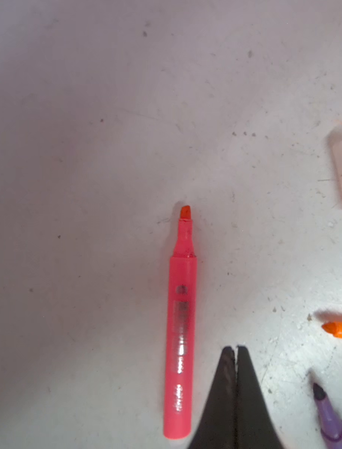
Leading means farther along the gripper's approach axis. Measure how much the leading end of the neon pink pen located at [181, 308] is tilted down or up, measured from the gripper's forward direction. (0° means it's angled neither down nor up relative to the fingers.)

65 degrees up

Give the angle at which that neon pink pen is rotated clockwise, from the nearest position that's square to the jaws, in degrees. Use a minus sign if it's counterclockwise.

3

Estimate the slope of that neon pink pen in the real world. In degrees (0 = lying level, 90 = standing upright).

0 degrees

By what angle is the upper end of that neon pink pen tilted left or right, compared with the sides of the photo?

2 degrees right

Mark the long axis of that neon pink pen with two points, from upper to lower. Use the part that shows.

[186, 206] and [176, 440]

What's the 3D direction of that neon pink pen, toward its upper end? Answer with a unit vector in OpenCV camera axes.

x=0.04, y=-1.00, z=-0.05

